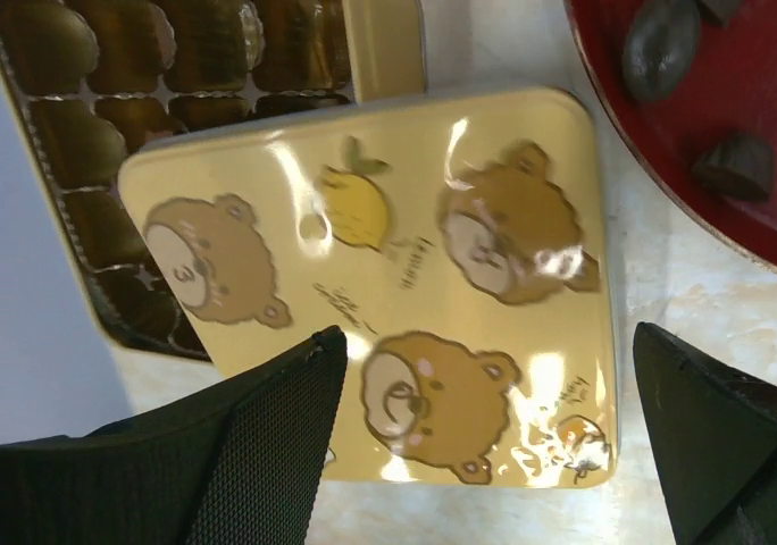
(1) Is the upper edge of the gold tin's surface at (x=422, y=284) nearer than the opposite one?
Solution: Yep.
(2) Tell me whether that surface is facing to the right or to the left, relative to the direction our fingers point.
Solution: To the left.
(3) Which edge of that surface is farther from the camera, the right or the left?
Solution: The left edge.
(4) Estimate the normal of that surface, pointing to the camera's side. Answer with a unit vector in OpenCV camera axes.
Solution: [-0.35, 0.44, -0.83]
